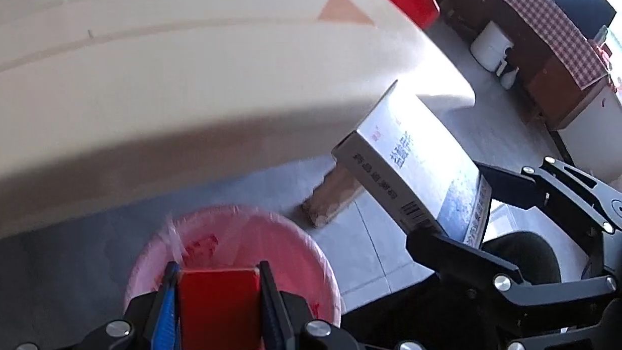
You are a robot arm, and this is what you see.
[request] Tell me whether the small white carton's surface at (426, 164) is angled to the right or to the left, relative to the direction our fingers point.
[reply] Right
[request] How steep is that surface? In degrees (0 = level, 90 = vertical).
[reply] 5°
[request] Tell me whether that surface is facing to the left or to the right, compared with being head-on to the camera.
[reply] Right
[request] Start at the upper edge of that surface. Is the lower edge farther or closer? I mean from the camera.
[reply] Closer
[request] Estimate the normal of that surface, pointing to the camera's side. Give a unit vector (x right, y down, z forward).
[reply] [0.43, -0.42, -0.80]
